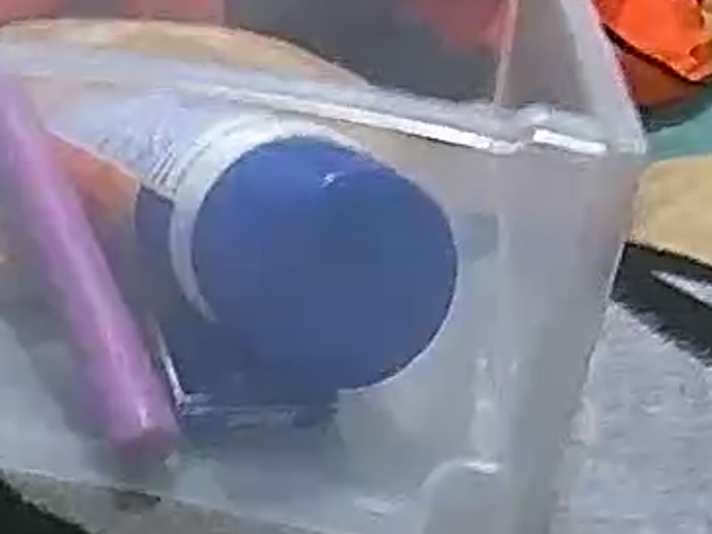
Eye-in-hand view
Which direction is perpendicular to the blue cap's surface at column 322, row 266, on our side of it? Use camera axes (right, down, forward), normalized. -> [-0.14, 0.52, -0.84]
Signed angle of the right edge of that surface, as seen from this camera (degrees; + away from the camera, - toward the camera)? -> -11
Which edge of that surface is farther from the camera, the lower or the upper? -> Lower.
